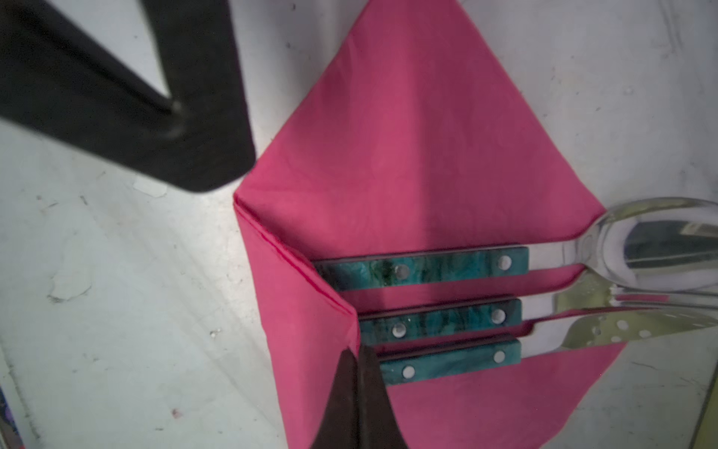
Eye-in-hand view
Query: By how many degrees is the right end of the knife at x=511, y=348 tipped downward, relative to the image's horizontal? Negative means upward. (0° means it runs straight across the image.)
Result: -11
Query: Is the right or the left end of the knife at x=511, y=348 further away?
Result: Right
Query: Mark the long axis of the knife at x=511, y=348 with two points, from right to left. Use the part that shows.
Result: x=708, y=309 and x=381, y=373
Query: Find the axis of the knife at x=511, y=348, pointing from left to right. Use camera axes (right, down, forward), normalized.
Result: x=0.98, y=-0.11, z=0.14
